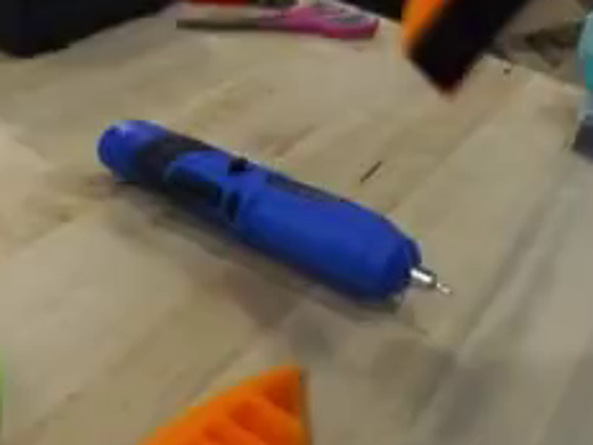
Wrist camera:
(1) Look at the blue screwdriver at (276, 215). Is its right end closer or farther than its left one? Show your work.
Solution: Ends: right (448, 293); left (102, 135)
Axis, left to right (right, down, forward): (0.86, 0.39, -0.35)
Result: closer
